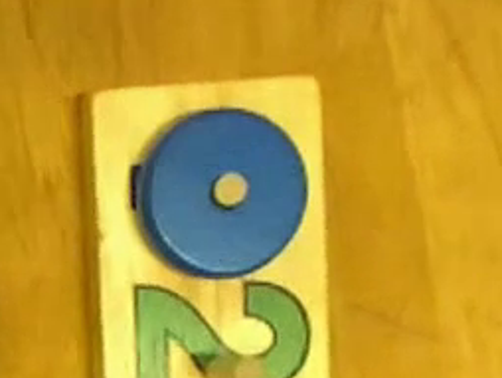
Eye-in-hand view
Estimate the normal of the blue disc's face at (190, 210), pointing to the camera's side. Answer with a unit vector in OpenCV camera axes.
[0.31, -0.17, -0.94]
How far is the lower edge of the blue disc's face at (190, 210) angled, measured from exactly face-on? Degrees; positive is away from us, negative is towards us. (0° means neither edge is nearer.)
-9
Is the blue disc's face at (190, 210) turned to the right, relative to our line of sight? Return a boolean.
true
